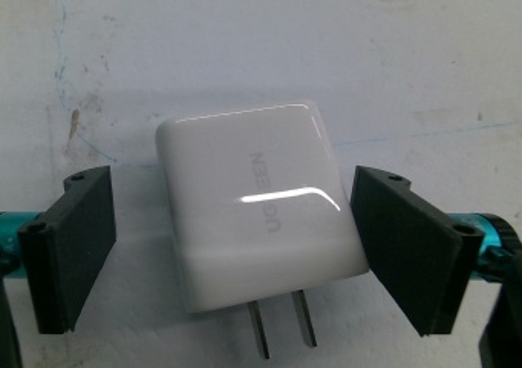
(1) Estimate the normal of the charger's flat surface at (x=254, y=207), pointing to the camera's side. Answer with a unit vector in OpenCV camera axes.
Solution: [0.22, -0.27, -0.94]
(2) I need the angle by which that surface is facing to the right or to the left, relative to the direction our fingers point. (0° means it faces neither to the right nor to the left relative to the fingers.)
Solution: to the right by 4°
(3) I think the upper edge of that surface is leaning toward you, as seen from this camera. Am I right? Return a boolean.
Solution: false
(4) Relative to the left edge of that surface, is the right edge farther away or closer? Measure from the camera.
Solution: farther away
